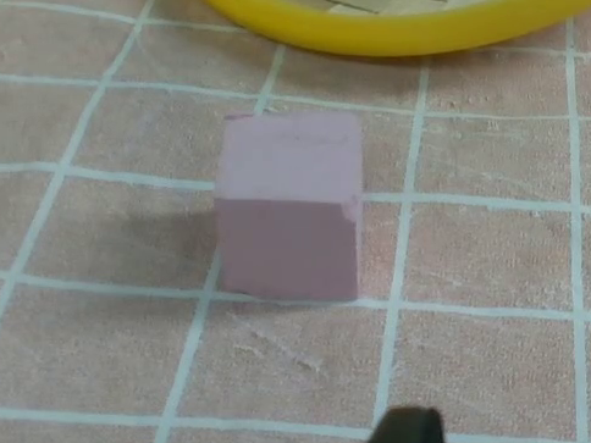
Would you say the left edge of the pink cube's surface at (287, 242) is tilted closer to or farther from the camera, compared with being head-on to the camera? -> farther
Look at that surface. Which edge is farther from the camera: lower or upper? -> lower
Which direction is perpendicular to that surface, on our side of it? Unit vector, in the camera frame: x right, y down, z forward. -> [-0.10, 0.67, -0.73]
